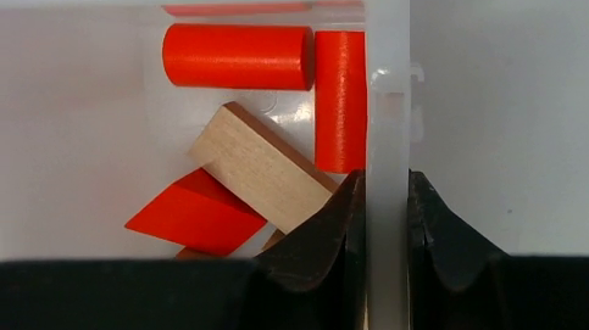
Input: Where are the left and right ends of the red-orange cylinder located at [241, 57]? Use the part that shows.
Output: [163, 57] and [313, 58]
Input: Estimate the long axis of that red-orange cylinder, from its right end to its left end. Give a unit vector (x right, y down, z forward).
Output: (-0.97, -0.03, 0.22)
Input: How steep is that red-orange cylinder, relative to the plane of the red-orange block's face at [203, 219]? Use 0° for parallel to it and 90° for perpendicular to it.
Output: 18°
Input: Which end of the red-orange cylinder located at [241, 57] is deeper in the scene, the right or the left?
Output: The left end
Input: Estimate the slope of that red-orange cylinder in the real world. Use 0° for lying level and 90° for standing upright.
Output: 9°
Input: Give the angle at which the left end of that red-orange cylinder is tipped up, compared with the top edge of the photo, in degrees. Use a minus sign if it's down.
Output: 0
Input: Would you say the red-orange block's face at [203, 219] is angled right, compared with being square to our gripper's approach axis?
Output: Yes
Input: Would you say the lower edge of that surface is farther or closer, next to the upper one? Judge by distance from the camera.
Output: Farther
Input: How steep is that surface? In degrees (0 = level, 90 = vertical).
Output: 16°
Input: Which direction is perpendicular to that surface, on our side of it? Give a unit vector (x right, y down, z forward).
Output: (0.10, 0.45, -0.89)
